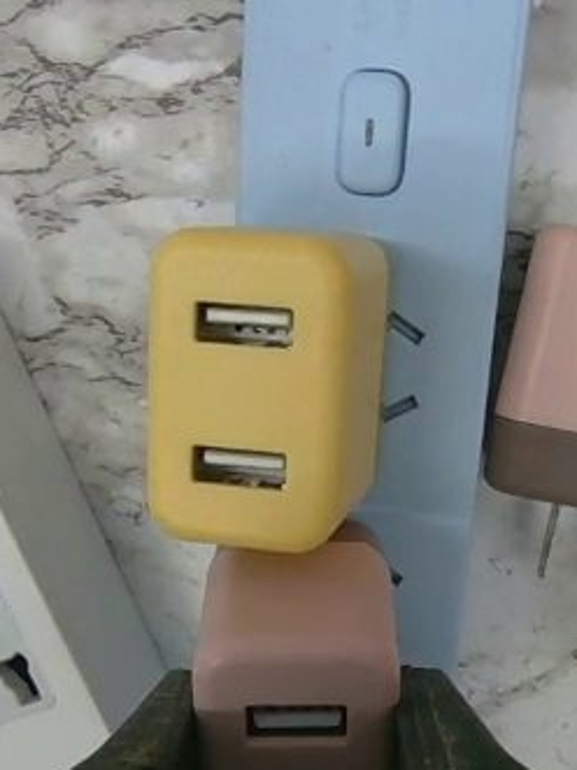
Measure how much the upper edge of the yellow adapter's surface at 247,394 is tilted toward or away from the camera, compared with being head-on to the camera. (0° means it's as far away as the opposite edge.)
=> 8 deg toward the camera
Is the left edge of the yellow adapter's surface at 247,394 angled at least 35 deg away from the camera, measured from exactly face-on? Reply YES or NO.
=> NO
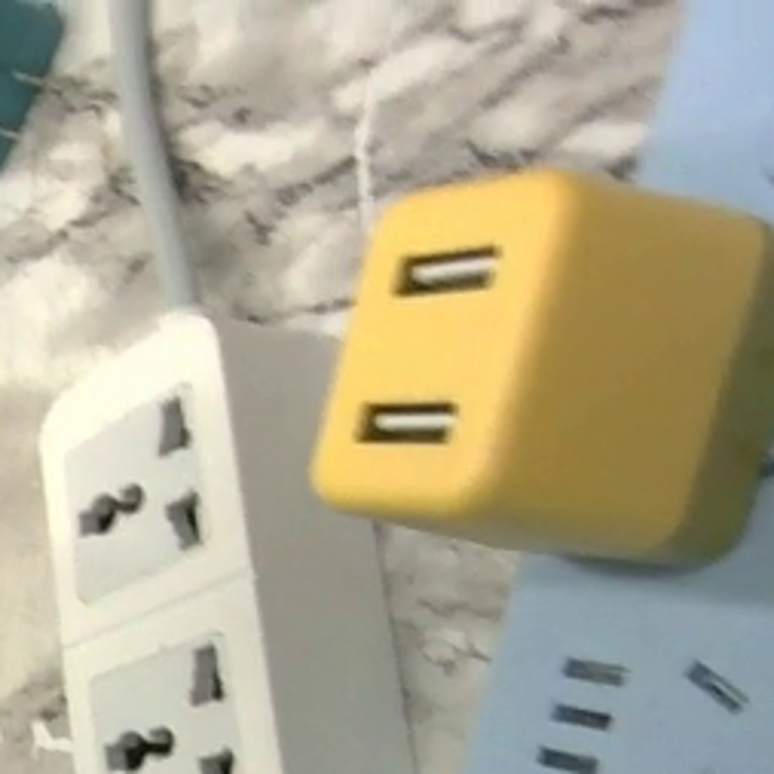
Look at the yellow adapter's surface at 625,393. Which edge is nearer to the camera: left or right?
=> the left edge
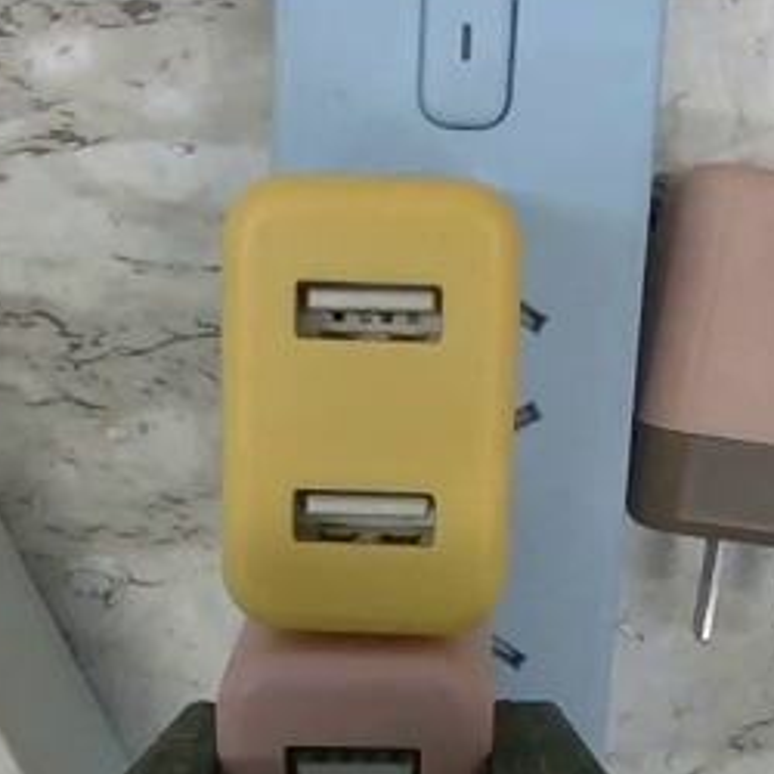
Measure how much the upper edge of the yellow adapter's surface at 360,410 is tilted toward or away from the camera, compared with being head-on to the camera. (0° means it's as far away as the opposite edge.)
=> 8 deg toward the camera
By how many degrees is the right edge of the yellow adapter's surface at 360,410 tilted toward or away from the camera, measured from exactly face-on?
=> 4 deg toward the camera
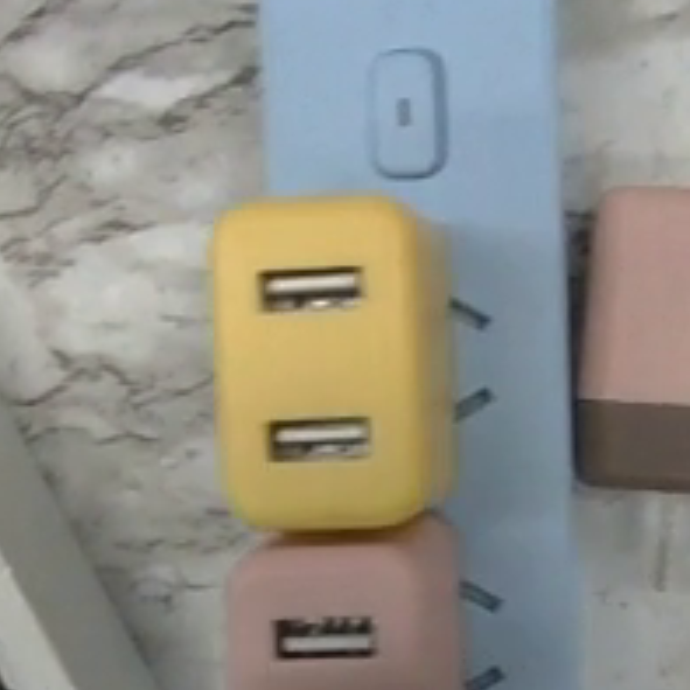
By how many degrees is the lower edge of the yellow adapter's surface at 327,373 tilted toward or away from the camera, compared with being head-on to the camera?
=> 0 deg
